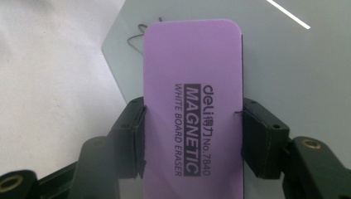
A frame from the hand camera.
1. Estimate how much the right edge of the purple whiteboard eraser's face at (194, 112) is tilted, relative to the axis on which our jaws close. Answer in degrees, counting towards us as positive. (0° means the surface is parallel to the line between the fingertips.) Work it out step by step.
Normal (right, down, forward): [-0.13, 0.02, -0.99]
Line between the fingertips: [1.00, 0.01, 0.01]
Result: 8
